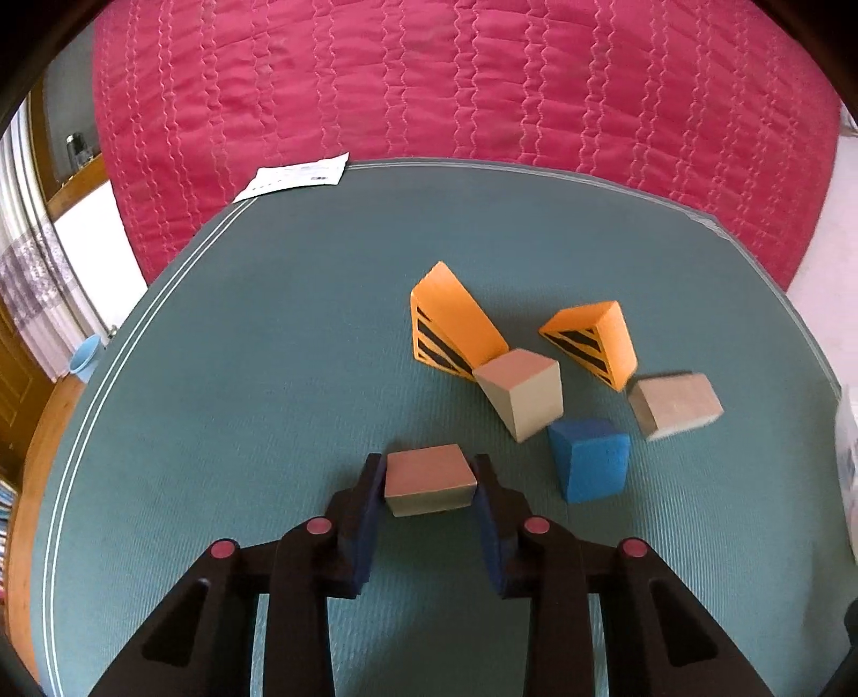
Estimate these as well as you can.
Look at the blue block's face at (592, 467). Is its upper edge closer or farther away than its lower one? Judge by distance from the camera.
closer
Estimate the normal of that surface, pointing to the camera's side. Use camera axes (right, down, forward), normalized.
[-0.02, 0.08, -1.00]
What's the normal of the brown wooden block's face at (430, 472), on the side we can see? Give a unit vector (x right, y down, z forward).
[-0.12, -0.94, -0.31]
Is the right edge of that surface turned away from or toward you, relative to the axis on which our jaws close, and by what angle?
toward by 7 degrees
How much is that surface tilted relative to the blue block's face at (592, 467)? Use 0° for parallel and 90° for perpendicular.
76 degrees
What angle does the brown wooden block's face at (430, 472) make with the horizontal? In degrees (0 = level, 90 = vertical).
30 degrees
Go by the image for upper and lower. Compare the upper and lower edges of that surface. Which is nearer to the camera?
lower
